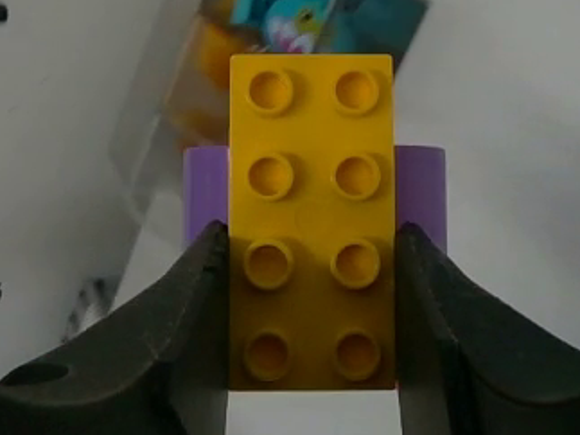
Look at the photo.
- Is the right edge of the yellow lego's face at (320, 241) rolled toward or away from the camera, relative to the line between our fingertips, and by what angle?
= 0°
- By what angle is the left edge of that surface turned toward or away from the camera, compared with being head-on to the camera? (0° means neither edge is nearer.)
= 0°
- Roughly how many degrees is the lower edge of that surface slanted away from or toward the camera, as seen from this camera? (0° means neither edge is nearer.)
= 1° toward
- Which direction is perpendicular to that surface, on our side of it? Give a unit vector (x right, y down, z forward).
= x=-0.04, y=-0.06, z=-1.00
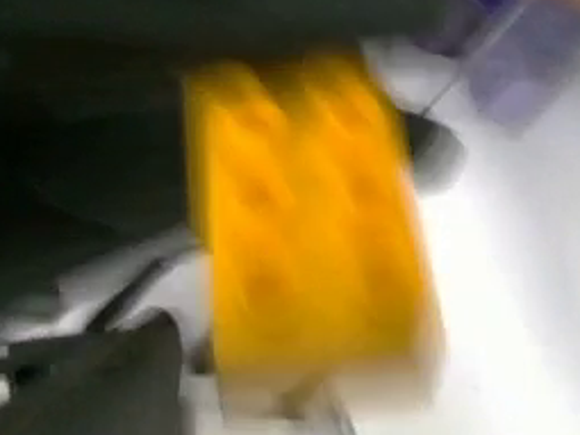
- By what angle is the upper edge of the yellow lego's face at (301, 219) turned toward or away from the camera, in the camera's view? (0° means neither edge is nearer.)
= 28° away
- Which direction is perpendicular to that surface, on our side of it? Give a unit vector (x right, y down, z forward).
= x=-0.13, y=-0.47, z=-0.87
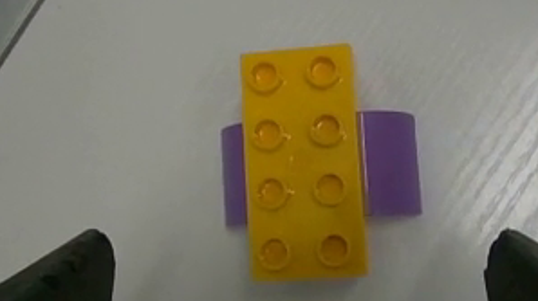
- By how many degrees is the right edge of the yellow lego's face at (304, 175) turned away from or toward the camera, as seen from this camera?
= 6° toward
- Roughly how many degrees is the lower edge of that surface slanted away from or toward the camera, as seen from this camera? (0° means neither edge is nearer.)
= 1° toward
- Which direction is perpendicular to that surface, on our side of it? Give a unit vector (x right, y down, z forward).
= x=-0.15, y=-0.06, z=-0.99
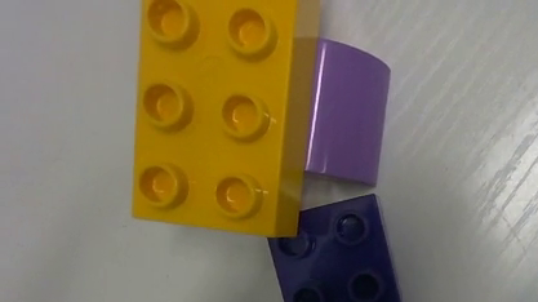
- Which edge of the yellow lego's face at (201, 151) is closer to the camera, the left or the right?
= right
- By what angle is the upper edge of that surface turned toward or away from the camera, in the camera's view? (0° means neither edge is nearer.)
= 8° away
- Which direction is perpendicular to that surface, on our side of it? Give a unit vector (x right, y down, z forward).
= x=-0.30, y=-0.13, z=-0.95
